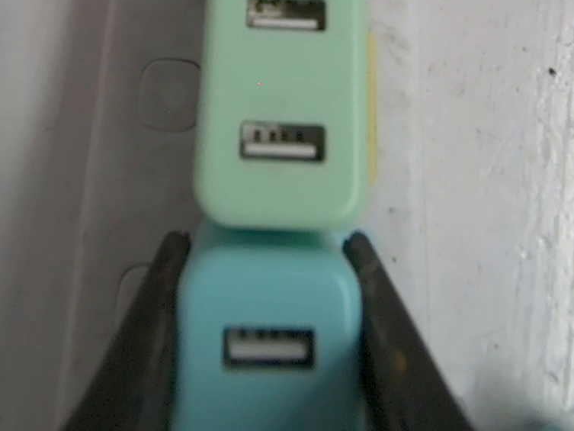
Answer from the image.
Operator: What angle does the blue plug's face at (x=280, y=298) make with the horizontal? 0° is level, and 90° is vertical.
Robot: 4 deg
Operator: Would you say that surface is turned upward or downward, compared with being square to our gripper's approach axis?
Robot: upward
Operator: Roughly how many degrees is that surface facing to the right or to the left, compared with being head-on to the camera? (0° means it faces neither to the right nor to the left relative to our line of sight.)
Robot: 1 deg to the right
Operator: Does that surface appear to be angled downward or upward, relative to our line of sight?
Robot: downward
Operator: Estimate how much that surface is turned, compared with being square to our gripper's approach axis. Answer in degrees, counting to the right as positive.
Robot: -2
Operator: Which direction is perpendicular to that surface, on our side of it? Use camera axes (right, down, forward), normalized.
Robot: x=0.03, y=0.22, z=-0.98
